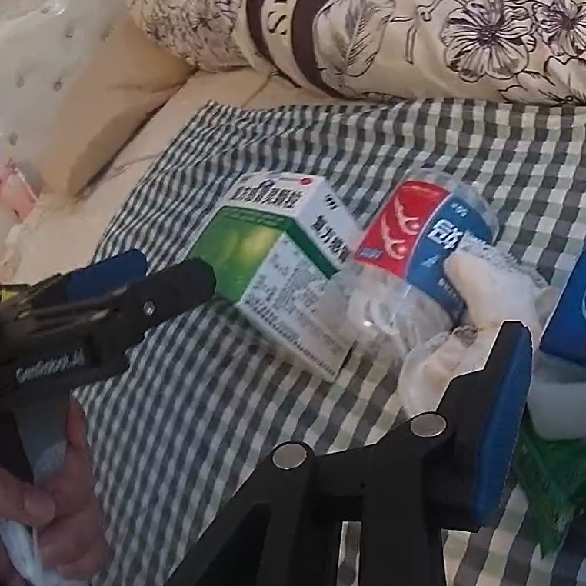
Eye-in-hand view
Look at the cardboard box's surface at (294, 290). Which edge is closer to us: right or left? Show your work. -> Normal (right, down, forward): (0.57, 0.17, -0.81)
Result: left
